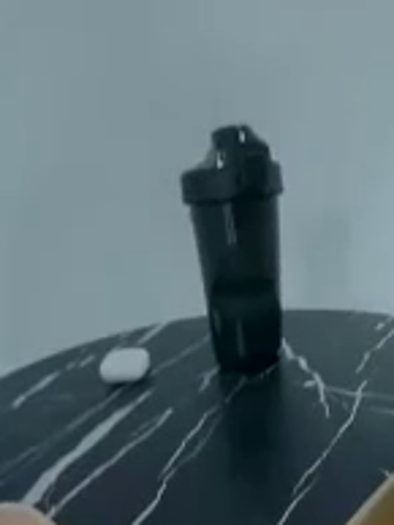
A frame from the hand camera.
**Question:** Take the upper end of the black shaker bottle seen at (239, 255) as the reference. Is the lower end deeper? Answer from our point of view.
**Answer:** yes

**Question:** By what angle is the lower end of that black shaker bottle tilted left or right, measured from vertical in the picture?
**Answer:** right by 6 deg

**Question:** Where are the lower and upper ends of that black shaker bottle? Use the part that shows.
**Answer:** (249, 374) and (225, 126)

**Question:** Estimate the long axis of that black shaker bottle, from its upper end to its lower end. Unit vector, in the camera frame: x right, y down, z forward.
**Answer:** [0.14, 0.96, 0.23]

